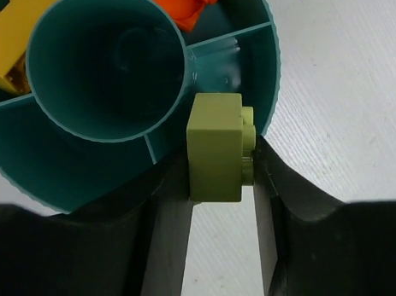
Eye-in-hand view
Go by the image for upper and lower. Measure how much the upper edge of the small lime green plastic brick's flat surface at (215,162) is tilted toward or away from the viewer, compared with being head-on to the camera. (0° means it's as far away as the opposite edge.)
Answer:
Toward by 30°
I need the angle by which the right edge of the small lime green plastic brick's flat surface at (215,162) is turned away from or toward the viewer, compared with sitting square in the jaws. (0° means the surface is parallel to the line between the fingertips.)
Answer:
Away by 4°
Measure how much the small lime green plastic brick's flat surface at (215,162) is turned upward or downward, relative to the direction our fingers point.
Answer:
Up by 30°
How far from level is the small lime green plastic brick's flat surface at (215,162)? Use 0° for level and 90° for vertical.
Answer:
17°
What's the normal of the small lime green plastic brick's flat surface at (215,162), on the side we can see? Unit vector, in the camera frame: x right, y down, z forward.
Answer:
[-0.03, 0.47, -0.88]
